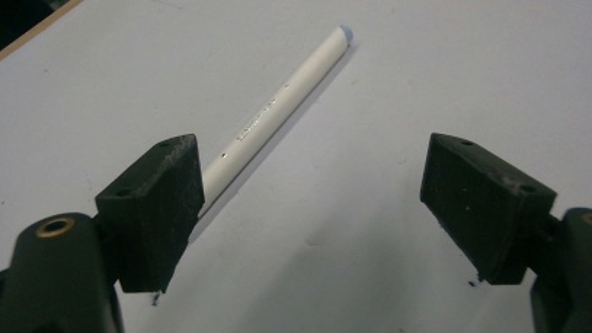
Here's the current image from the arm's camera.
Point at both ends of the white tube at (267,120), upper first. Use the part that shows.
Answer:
(350,30) and (189,207)
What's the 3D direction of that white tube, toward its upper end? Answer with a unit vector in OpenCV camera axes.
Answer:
(0.60, -0.74, 0.31)
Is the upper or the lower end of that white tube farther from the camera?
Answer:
the upper end
